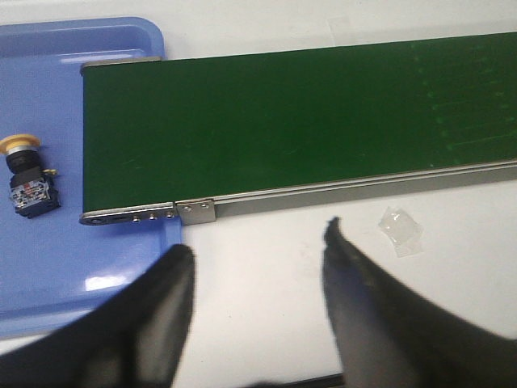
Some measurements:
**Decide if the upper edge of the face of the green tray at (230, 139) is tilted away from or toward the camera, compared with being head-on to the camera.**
away from the camera

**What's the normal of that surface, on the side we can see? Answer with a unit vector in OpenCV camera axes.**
x=0.08, y=-0.33, z=-0.94

